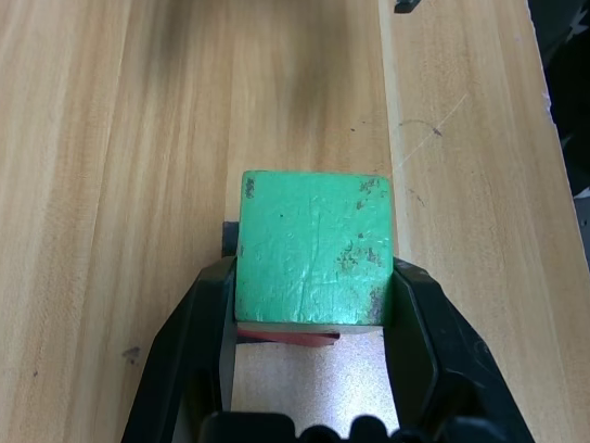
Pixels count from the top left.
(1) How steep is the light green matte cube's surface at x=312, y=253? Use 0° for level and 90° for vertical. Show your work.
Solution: Normal (right, down, forward): (0.07, -0.33, -0.94)
Up: (0.10, -0.39, -0.91)
Result: 4°
